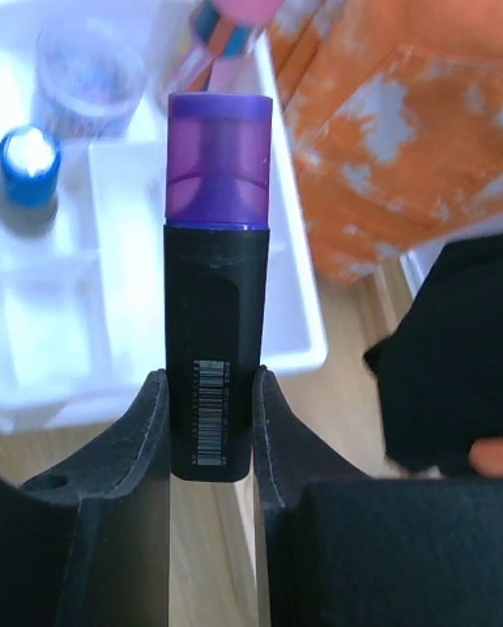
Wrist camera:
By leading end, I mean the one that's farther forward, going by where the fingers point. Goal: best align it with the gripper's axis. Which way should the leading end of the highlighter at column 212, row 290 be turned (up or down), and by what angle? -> Turn it 52 deg down.
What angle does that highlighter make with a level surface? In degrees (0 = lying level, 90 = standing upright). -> 27 deg.
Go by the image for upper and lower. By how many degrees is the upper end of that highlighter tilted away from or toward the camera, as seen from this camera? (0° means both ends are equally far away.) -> 11 deg toward the camera.
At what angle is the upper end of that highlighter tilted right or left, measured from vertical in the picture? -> 2 deg right.
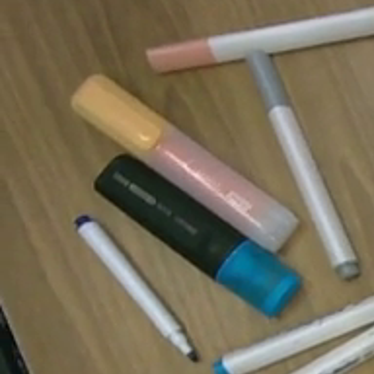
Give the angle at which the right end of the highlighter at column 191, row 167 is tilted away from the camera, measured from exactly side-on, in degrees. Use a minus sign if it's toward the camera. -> -21
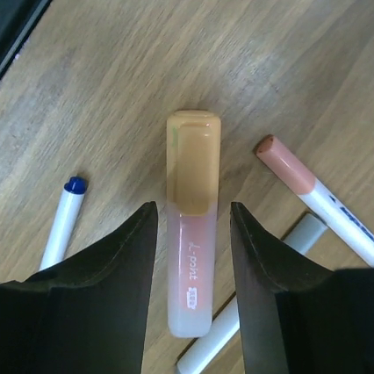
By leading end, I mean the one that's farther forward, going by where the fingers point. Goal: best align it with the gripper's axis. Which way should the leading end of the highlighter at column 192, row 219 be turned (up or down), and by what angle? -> Turn it 60 deg down.
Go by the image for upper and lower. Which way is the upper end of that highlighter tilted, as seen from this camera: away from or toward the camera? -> Toward the camera.
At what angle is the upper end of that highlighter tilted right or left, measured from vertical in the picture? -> 2 deg right.
